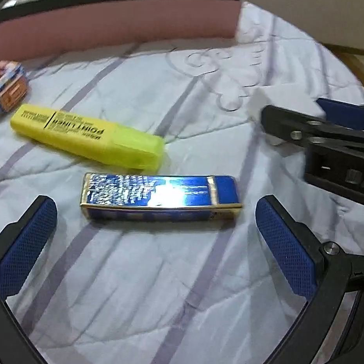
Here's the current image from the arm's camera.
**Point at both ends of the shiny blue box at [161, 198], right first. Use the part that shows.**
[242, 196] and [80, 195]

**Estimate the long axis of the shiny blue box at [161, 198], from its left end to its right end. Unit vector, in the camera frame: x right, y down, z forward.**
(0.99, 0.00, 0.17)

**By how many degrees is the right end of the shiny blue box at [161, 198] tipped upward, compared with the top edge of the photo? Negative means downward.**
0

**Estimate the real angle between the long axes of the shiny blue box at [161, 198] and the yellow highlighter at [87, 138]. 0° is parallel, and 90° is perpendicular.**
17 deg

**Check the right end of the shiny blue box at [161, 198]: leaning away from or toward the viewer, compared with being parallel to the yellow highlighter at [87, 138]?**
away

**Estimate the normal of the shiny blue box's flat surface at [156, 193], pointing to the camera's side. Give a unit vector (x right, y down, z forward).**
(0.15, -0.49, -0.86)

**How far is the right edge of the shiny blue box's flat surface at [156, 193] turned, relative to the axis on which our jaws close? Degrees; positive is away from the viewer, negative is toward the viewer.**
3

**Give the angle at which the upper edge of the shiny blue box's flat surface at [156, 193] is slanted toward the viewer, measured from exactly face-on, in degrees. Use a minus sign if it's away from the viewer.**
-27

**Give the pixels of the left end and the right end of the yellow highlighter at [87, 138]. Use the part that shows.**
[11, 115] and [163, 159]

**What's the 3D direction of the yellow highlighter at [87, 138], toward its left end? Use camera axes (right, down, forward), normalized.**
(-0.97, -0.25, -0.01)

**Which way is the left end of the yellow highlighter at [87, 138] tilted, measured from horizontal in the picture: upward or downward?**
up

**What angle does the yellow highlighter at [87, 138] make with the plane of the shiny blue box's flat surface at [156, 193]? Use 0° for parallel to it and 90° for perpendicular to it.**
1 deg

